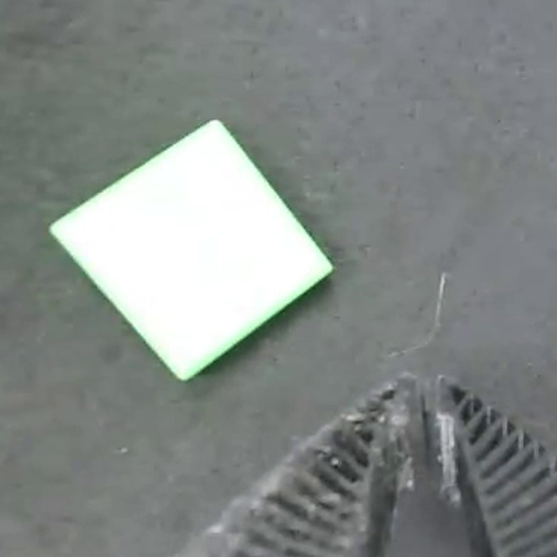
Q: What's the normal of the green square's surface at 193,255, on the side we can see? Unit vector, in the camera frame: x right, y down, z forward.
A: x=-0.01, y=-0.03, z=-1.00
